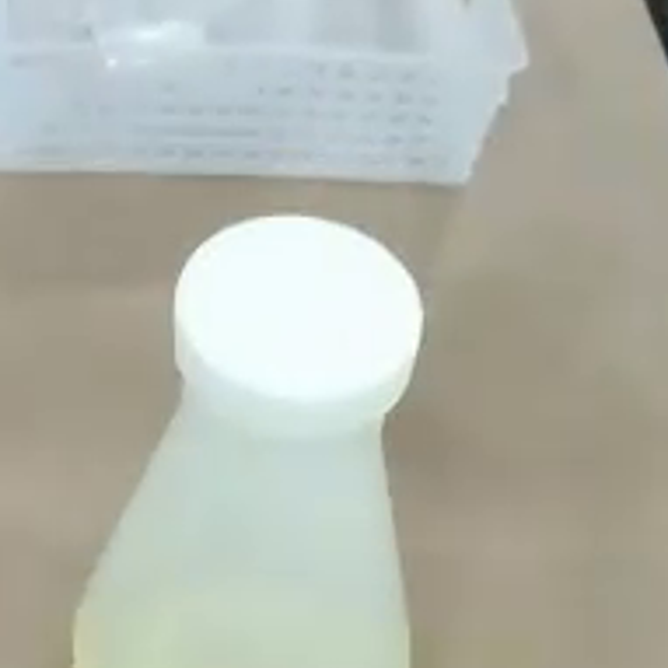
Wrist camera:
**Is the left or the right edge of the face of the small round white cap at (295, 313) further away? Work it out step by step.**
Normal (right, down, forward): x=0.13, y=-0.65, z=-0.75
Result: Right

